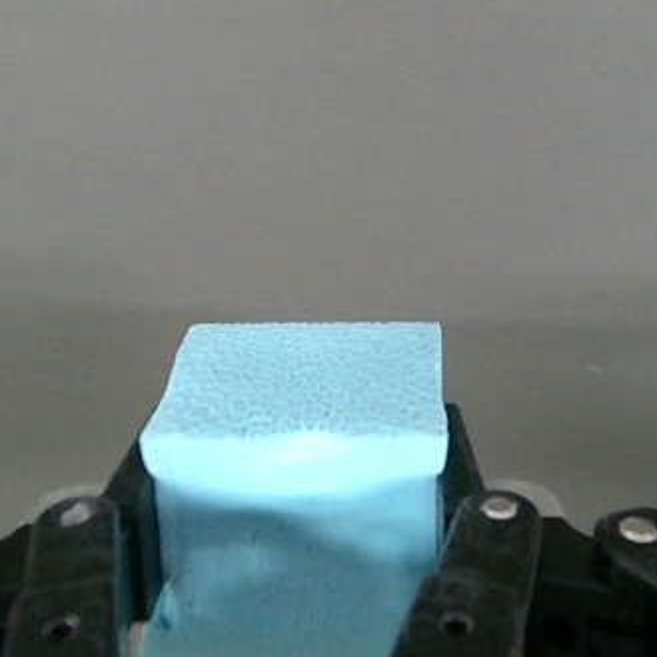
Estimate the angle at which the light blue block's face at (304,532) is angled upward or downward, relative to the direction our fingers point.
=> Down by 2°.
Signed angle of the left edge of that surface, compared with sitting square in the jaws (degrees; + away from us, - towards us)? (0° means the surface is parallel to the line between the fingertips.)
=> -1
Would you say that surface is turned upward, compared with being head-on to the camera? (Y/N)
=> N
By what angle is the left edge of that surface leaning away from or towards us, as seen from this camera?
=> Away by 3°.
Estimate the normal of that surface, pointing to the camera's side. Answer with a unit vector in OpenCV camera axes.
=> (-0.03, 0.29, -0.96)
